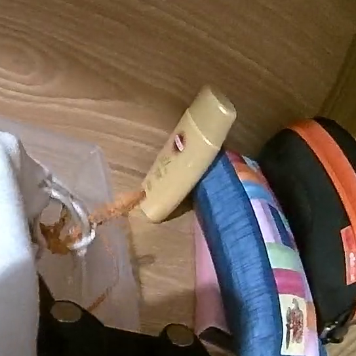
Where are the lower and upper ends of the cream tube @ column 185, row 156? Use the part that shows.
column 145, row 216 and column 221, row 93
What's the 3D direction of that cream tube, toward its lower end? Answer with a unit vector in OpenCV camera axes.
x=-0.54, y=0.73, z=0.42
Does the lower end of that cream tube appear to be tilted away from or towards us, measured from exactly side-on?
away
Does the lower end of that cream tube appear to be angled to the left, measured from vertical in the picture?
yes
